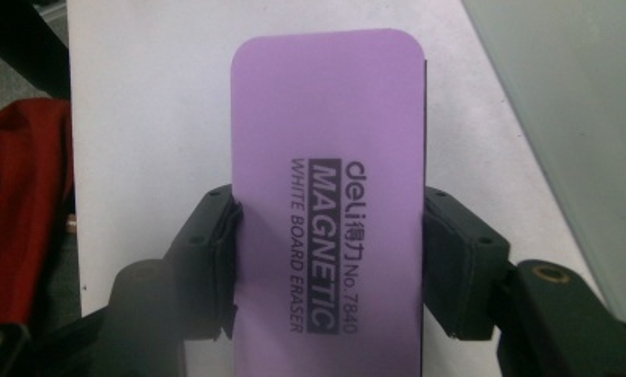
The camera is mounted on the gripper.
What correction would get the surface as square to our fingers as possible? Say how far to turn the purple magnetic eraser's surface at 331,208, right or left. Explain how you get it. Normal (right, down, forward): (-0.10, 0.02, -0.99)
Fingers: (-0.06, -0.31, 0.95)
Result: turn it 10° right
